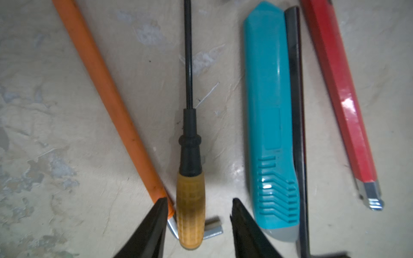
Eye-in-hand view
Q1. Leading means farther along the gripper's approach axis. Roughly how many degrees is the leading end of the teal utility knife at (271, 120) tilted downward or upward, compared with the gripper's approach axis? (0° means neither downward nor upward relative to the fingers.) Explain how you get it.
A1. Ends: upper (265, 0); lower (277, 239)
Axis, lower to upper (right, down, forward): [-0.13, -0.97, -0.21]
Fingers: [-0.06, -0.47, 0.88]
Result: Up by 74 degrees

